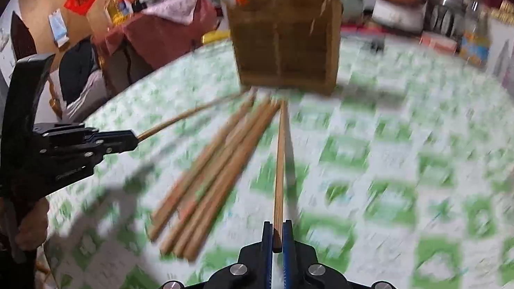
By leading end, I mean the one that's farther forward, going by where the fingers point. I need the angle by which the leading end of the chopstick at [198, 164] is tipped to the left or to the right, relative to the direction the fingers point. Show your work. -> Ends: upper [257, 95]; lower [147, 237]
Axis, lower to upper (right, down, forward): [0.40, -0.62, 0.67]
Fingers: [0.09, -0.12, 0.99]
Result: to the right by 23 degrees
